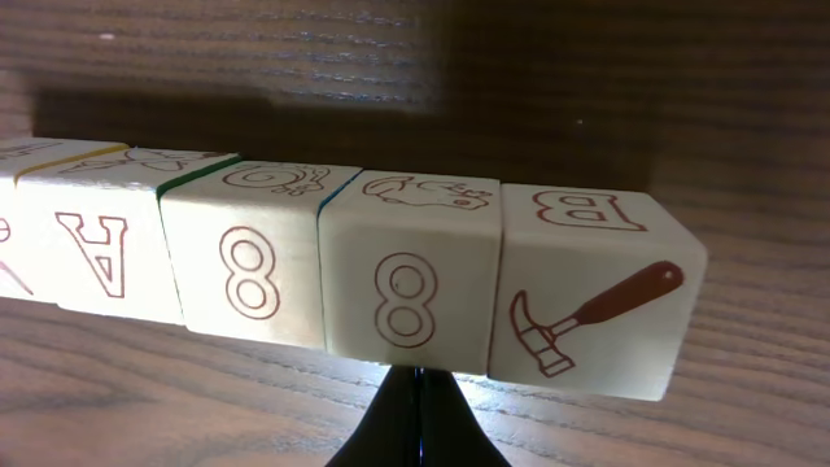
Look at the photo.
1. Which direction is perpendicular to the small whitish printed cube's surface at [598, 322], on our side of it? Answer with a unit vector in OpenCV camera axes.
x=-0.14, y=0.38, z=-0.92
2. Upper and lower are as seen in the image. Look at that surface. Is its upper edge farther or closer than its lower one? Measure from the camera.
Closer.
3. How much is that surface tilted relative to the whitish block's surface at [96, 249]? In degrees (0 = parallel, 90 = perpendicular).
1 deg.
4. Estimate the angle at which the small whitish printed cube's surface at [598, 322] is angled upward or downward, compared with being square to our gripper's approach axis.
Up by 2 deg.
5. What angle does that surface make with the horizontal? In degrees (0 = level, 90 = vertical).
1 deg.
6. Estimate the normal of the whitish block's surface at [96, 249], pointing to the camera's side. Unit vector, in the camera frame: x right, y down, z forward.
x=-0.16, y=0.38, z=-0.91
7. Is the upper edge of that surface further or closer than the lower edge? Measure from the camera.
Closer.
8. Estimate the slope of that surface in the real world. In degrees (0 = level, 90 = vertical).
0 deg.
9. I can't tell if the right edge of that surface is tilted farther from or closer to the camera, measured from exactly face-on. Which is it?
Closer.
